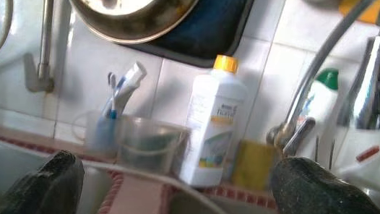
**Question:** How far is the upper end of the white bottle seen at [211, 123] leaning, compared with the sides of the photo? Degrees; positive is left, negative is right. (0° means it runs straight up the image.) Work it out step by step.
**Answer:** Ends: upper [225, 56]; lower [198, 187]
Result: -11

